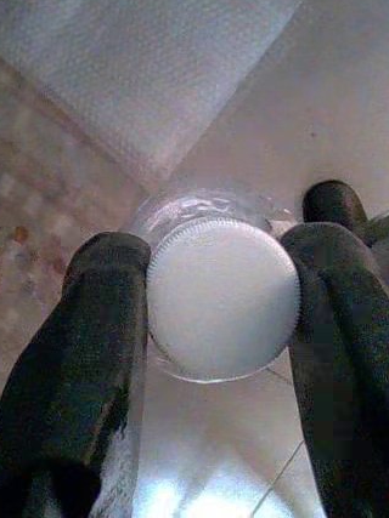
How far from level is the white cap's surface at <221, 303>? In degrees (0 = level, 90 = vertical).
10 degrees
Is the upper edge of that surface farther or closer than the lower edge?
closer
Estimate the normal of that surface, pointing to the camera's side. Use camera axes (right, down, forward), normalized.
[-0.04, 0.18, -0.98]
